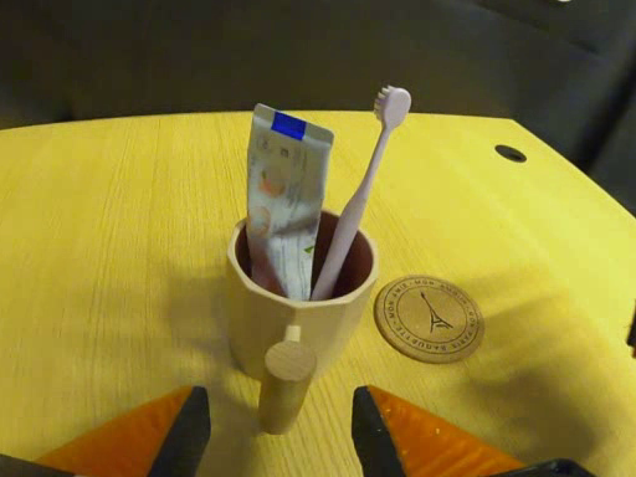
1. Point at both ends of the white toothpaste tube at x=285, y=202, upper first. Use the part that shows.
x=291, y=105 and x=280, y=299
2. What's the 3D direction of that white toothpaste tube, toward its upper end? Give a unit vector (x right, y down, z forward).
(0.08, -0.88, -0.47)
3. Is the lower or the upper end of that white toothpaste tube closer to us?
upper
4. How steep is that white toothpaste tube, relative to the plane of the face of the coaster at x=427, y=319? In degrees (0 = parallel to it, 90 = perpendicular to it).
73°
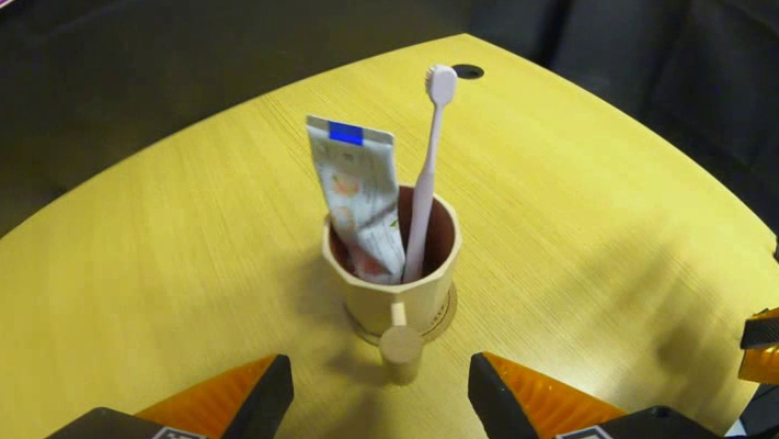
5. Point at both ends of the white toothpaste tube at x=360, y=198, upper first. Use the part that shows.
x=336, y=110 and x=385, y=286
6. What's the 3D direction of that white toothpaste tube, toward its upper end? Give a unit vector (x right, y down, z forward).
(-0.15, -0.77, -0.62)
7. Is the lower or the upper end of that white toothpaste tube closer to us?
upper
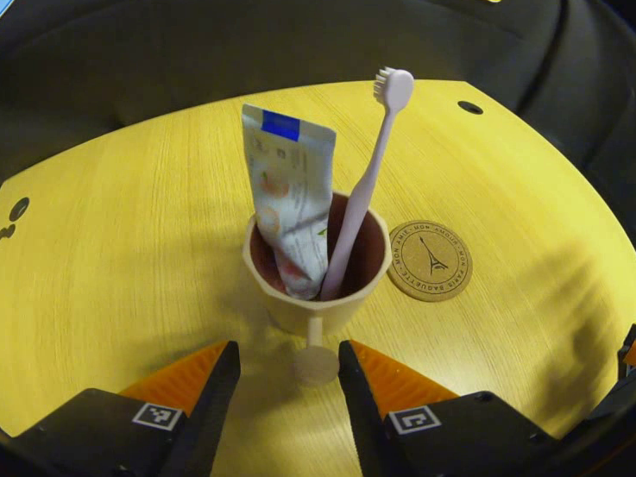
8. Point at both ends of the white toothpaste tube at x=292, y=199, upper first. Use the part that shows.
x=280, y=100 and x=304, y=299
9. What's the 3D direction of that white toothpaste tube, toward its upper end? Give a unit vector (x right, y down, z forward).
(-0.03, -0.73, -0.69)
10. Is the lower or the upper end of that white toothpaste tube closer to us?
upper
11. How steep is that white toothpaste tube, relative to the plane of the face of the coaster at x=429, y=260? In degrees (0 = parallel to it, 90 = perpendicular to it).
73°
